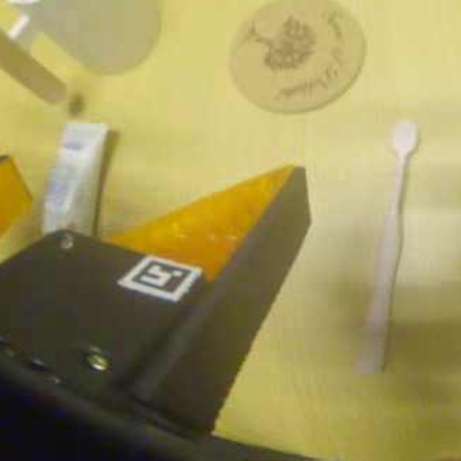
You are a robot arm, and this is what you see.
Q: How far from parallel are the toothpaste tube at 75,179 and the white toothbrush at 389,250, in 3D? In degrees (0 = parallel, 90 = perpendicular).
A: 8°
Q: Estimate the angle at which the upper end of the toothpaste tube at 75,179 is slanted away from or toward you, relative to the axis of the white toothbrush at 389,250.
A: 6° away
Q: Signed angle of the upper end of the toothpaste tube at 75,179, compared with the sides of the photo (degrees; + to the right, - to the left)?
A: 11
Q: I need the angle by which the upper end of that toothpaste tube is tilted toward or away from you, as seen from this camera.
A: 7° away
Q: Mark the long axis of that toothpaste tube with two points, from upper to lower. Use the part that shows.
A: 89,118 and 65,240
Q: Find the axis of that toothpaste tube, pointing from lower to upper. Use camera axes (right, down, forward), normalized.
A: x=0.11, y=-0.99, z=0.08
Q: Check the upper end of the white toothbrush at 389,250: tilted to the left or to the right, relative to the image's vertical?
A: Right
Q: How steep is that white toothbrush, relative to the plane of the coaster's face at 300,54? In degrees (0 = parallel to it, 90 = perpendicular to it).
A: 1°
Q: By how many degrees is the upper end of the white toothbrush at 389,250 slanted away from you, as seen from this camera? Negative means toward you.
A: 2
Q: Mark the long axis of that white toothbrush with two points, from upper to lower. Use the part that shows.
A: 408,121 and 369,373
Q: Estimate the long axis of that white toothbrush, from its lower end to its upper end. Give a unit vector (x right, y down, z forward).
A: x=0.24, y=-0.97, z=0.01
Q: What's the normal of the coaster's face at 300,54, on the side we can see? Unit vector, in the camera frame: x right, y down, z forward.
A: x=-0.39, y=-0.08, z=-0.92
